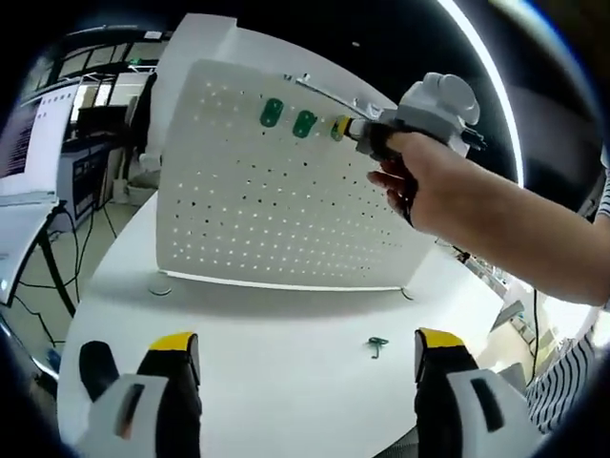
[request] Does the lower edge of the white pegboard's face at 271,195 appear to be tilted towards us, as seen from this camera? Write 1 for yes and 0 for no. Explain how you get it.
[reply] Normal (right, down, forward): (0.32, 0.46, -0.83)
Result: 0
